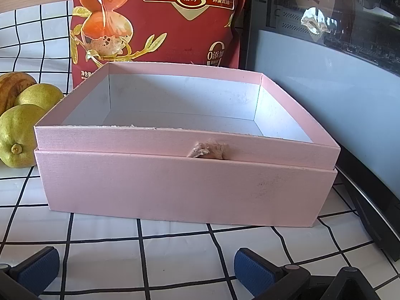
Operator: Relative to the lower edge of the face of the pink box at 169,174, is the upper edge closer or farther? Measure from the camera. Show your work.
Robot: Normal (right, down, forward): x=0.13, y=0.45, z=-0.88
Result: Closer.
